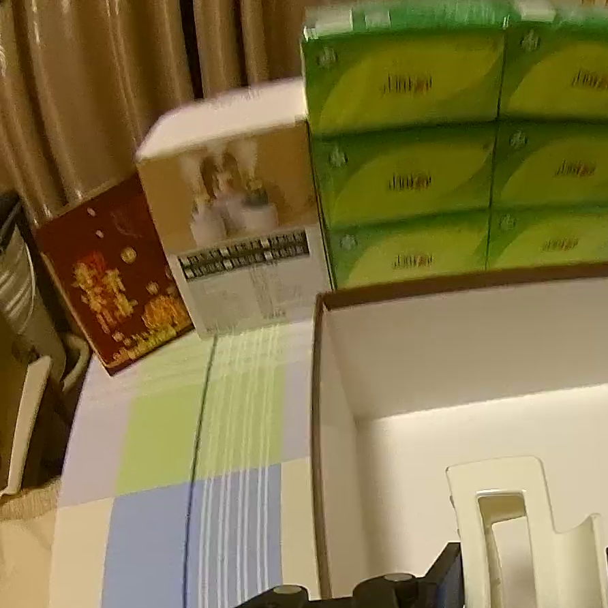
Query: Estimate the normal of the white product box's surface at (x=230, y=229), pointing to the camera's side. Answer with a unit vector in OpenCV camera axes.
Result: (-0.02, 0.63, -0.78)
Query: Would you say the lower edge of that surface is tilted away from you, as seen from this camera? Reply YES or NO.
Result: YES
